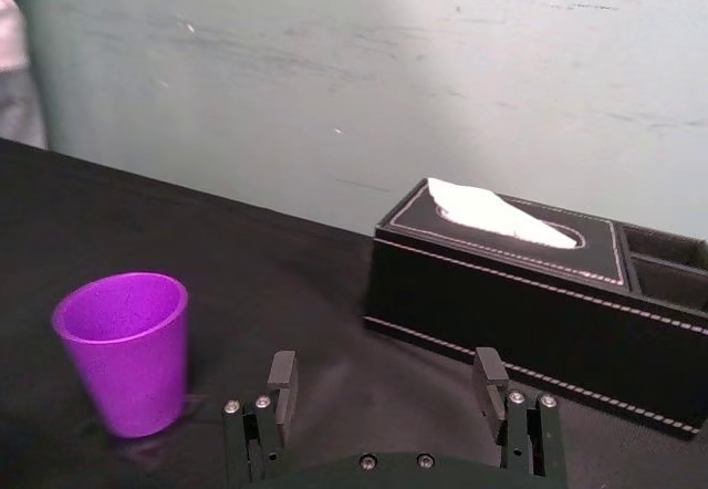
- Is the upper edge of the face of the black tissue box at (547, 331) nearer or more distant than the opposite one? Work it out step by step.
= Normal (right, down, forward): x=-0.43, y=0.42, z=-0.80
Result: nearer
